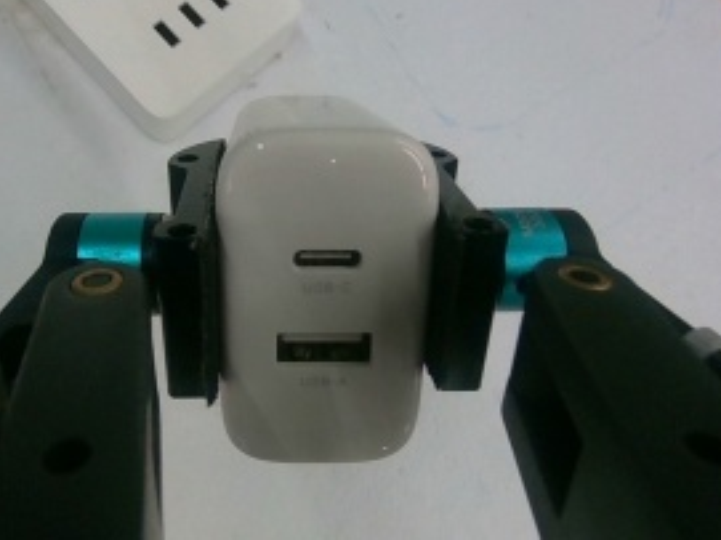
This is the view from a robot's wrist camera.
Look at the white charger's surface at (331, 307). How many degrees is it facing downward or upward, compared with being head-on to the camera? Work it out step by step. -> Normal (right, down, forward): (0.14, 0.33, -0.93)
Result: down by 23 degrees
